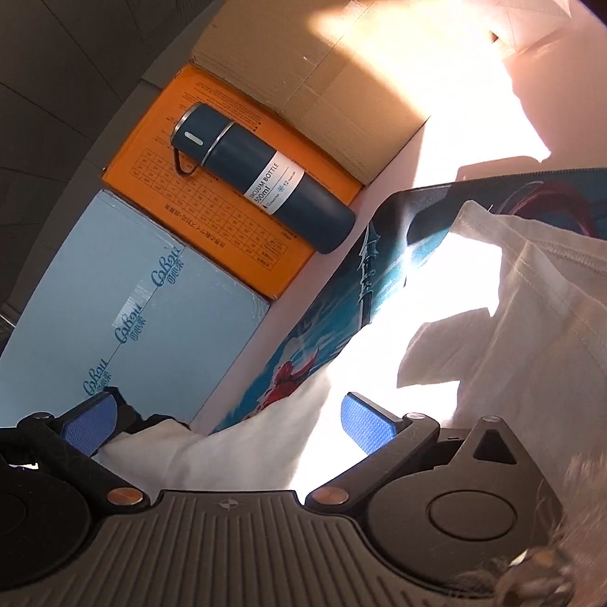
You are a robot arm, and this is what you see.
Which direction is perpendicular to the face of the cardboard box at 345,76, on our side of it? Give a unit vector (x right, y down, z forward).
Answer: [0.01, 0.51, -0.86]
